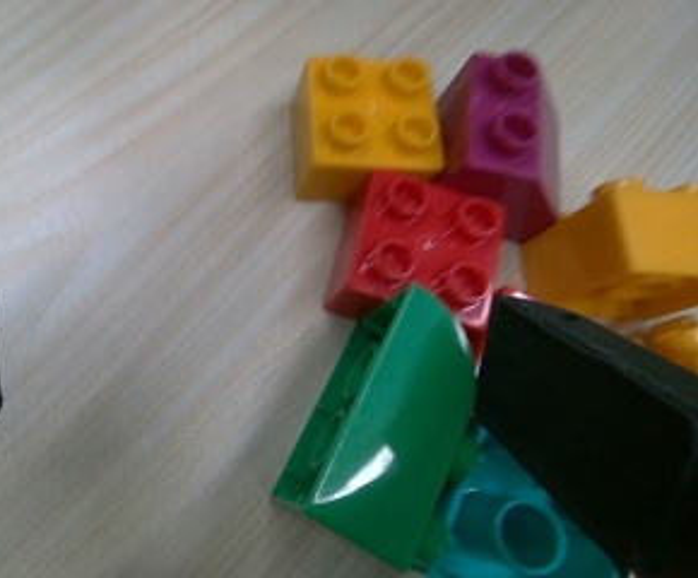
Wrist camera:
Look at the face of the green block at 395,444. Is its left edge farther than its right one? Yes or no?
No.
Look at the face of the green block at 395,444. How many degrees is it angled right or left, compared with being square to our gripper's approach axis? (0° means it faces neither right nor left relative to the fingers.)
Right by 7°.
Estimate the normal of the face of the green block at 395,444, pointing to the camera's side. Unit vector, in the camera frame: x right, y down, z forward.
(0.38, -0.27, -0.89)
